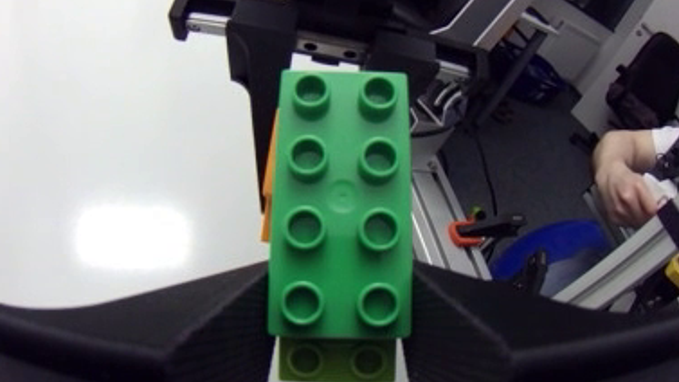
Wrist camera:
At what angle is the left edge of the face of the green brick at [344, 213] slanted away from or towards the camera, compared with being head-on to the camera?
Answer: 0 deg
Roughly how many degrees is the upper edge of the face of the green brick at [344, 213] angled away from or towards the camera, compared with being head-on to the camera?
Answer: 9 deg away from the camera
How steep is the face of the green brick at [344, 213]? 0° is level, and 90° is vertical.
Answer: 35 deg
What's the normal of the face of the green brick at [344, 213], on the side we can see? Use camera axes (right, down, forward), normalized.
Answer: [-0.01, -0.20, -0.98]
